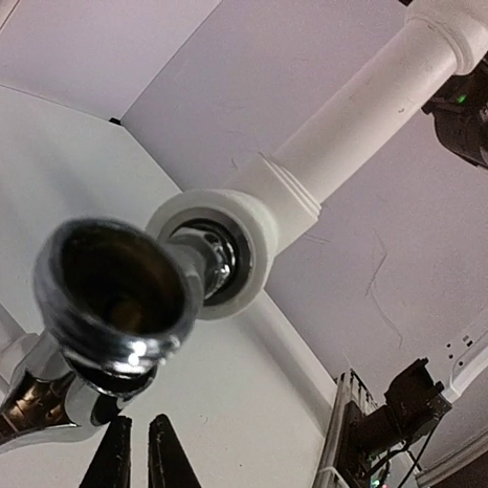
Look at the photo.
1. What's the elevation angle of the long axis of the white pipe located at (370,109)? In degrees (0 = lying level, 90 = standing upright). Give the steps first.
Ends: left (295,181); right (443,34)
Axis, right to left (right, down, forward): [-0.74, 0.64, 0.18]
Up: [0.71, -0.66, -0.25]
Result: 85°
